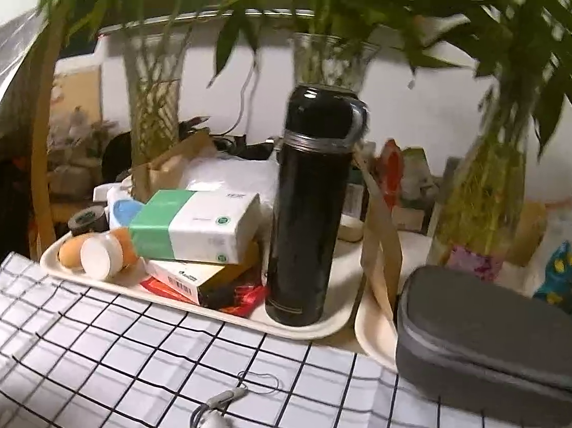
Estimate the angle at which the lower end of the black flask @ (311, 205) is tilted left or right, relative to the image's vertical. Left by 9 deg
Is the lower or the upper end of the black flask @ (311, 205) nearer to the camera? Upper
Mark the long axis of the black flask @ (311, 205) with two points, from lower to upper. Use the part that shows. (292, 326) and (331, 87)
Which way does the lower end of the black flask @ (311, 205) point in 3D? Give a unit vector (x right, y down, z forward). [-0.10, 0.90, 0.43]
